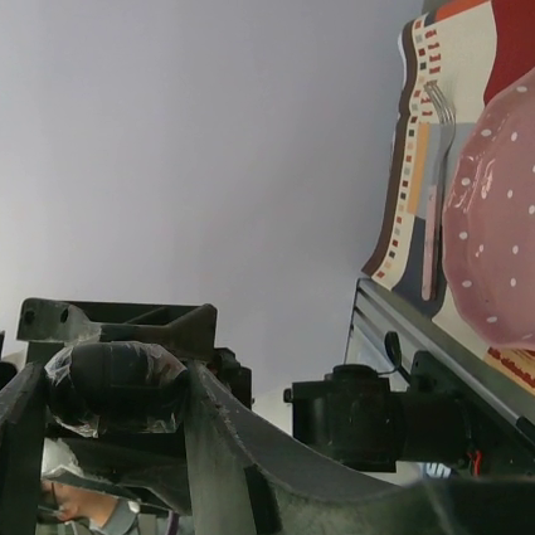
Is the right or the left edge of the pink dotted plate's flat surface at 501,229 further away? Left
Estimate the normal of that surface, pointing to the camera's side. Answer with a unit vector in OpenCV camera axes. x=-0.98, y=-0.02, z=-0.19
